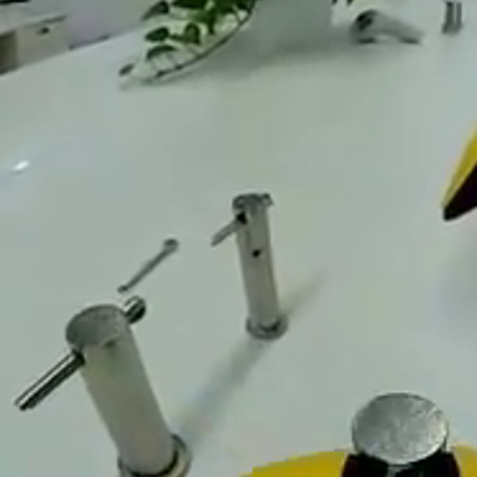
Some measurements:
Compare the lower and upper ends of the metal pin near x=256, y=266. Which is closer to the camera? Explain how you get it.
Ends: lower x=269, y=338; upper x=245, y=193
Axis, upper to lower (right, down, forward): [0.14, 0.85, 0.50]
Result: Upper.
